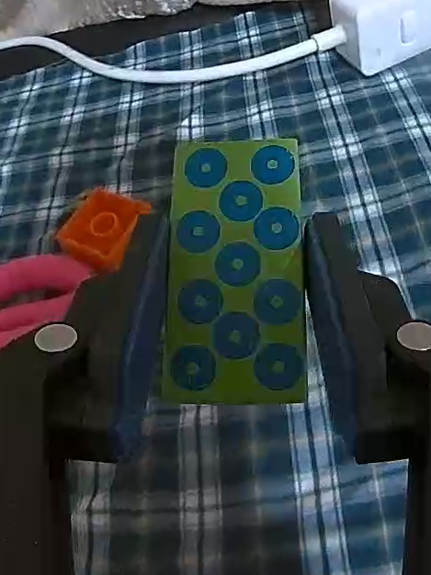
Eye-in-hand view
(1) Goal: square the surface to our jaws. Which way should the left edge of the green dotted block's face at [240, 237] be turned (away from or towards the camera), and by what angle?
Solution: Turn it towards the camera by 5 degrees.
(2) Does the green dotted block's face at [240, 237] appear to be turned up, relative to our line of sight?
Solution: Yep.
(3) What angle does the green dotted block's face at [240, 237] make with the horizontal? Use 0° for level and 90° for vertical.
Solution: 17 degrees.
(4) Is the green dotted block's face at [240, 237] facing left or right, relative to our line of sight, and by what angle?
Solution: Left by 6 degrees.
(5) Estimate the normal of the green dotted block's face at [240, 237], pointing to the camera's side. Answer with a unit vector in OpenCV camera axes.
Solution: x=-0.13, y=-0.29, z=-0.95
